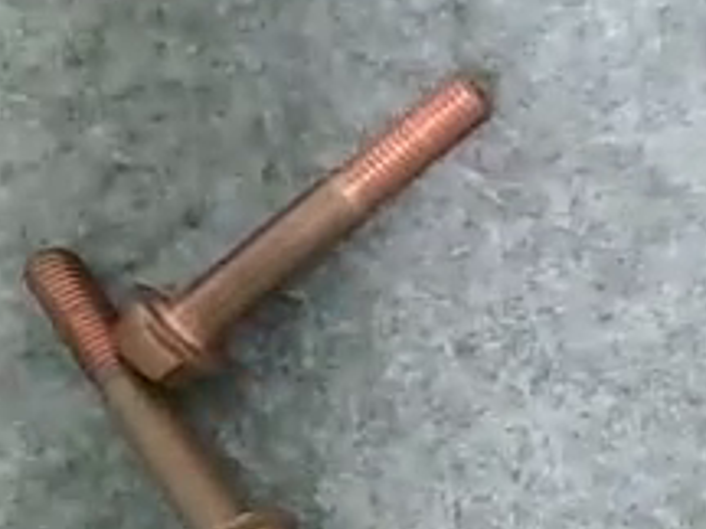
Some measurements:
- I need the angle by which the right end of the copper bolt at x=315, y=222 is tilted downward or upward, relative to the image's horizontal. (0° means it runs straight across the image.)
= up by 39 degrees
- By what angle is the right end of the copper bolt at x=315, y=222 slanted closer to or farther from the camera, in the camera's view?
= closer by 7 degrees
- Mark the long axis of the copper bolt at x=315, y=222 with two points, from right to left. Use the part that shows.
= x=482, y=86 and x=137, y=368
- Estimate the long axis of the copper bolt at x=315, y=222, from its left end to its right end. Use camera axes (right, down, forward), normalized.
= x=0.73, y=-0.67, z=-0.13
